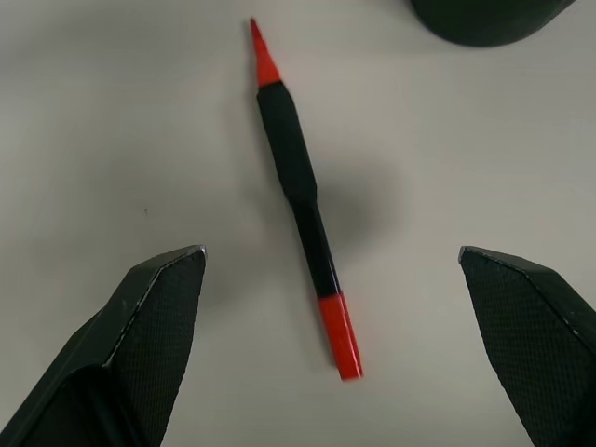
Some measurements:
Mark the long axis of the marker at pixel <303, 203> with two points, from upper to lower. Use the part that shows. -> <250, 19> and <354, 379>
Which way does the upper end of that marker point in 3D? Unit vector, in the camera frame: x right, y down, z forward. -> [-0.28, -0.96, -0.03]
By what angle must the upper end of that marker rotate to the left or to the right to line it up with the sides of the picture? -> Turn it 16 degrees to the right.
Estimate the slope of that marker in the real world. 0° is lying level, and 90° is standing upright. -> 3 degrees.
